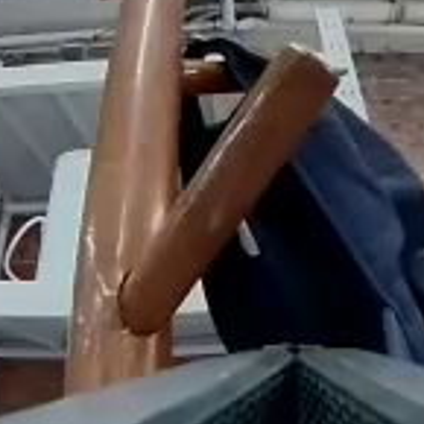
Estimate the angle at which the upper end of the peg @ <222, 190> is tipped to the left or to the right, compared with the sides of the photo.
36 deg right
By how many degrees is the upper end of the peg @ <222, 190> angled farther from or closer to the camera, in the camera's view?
25 deg closer
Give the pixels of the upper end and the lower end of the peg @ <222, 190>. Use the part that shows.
<320, 59> and <122, 327>
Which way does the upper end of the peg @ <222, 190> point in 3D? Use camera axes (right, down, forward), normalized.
x=0.54, y=-0.73, z=-0.41
